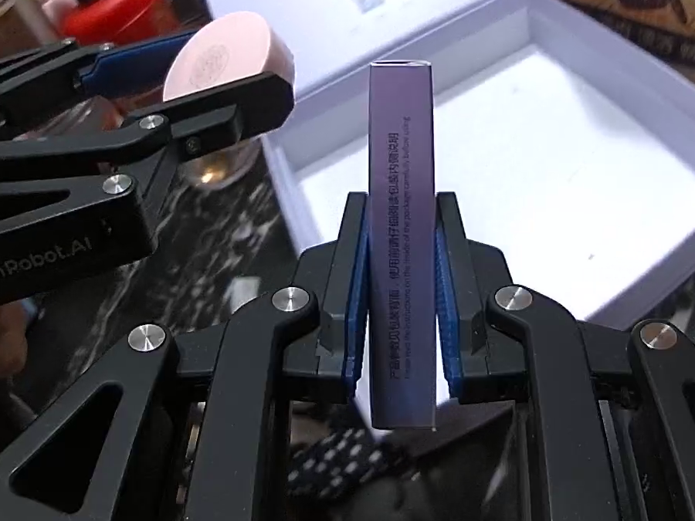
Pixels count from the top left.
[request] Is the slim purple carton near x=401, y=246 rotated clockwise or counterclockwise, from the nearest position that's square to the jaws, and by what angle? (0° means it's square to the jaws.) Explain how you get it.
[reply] Ends: upper x=400, y=61; lower x=403, y=428
Axis, lower to upper (right, down, forward): [0.00, -1.00, -0.07]
Fingers: [0.10, -0.60, 0.80]
Result: counterclockwise by 1 degree
